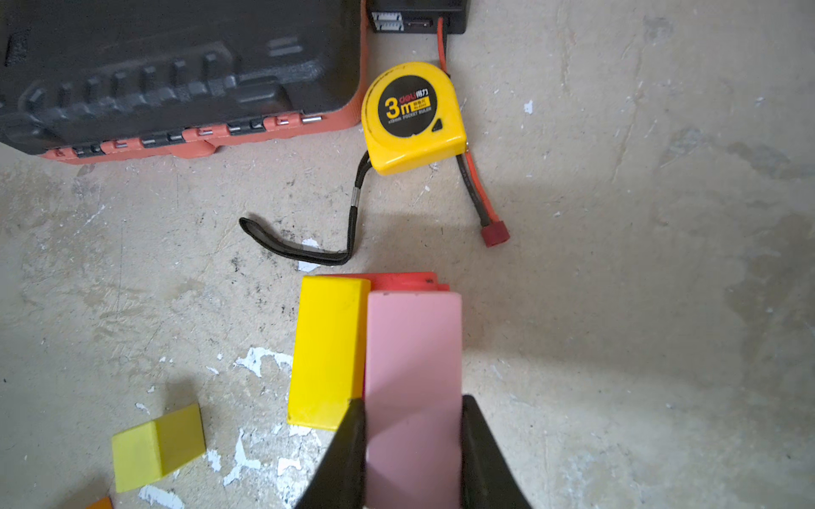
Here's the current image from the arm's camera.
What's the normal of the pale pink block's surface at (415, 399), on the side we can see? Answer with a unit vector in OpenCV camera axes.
x=0.01, y=-0.16, z=-0.99
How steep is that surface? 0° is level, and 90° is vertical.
10°
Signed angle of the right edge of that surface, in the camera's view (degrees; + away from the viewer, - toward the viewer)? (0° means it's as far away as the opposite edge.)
2
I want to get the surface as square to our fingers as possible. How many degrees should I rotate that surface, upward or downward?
turn it 36° down
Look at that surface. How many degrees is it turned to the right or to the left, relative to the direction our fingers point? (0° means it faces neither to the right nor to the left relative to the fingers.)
0°
